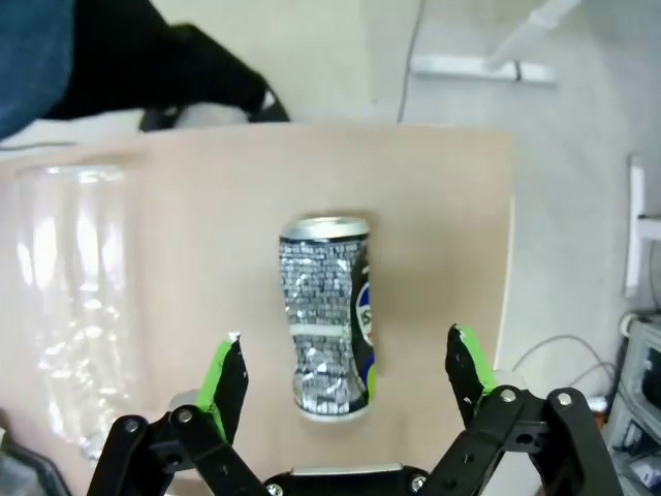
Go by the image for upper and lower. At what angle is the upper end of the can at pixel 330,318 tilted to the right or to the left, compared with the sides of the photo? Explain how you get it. Ends: upper 321,217; lower 339,420
Result: 5 degrees to the left
